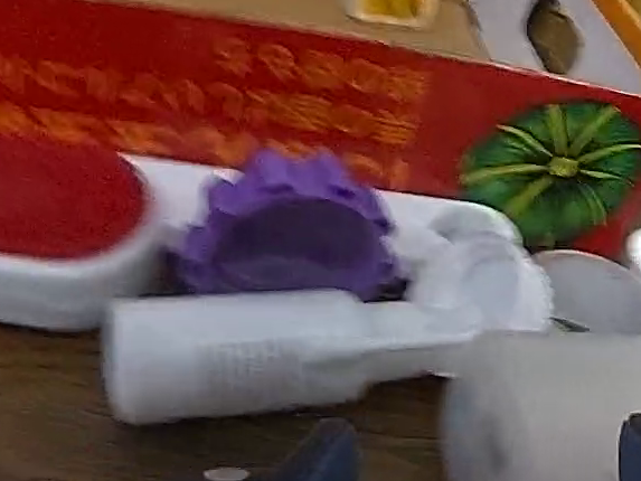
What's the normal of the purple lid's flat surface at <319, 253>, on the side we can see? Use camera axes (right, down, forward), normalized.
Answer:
[0.20, 0.61, -0.77]
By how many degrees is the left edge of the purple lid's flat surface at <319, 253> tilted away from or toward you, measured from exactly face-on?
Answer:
Toward me by 15°.
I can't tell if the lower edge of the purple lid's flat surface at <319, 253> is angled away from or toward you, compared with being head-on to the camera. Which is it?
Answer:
Away from me.
